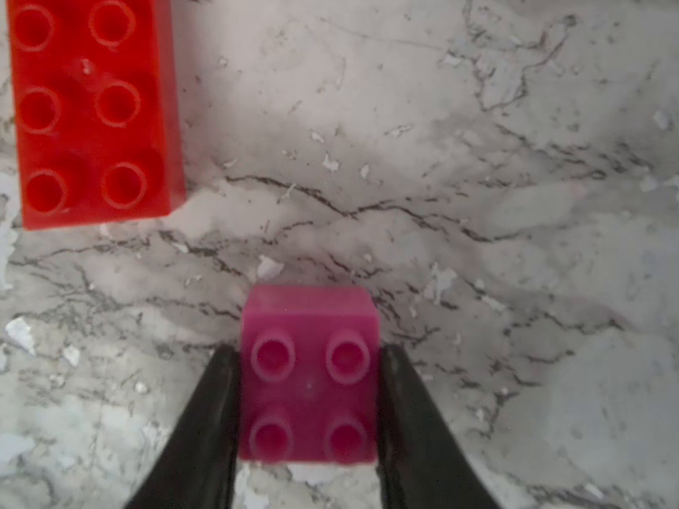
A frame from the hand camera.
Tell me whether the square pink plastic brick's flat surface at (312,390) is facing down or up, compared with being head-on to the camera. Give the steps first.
Normal (right, down, forward): (0.12, 0.13, -0.98)
Result: Down.
